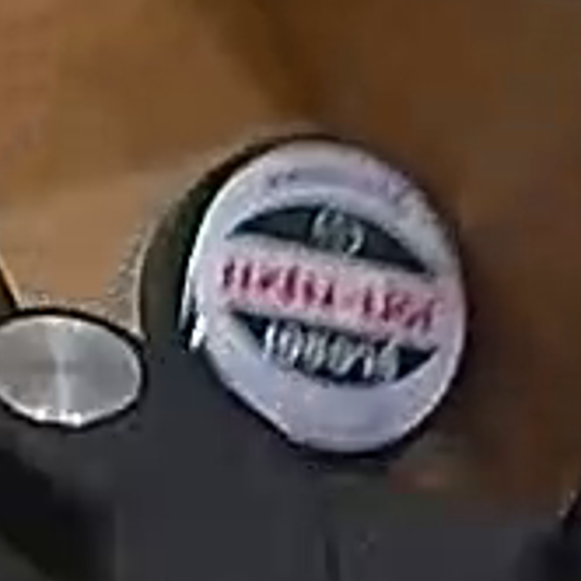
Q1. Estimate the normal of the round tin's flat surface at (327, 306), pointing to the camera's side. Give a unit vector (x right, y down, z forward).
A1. [0.55, -0.37, -0.75]

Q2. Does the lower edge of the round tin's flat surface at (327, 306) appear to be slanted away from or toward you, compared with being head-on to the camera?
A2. Toward

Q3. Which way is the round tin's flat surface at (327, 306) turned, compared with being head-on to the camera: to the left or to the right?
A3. Right

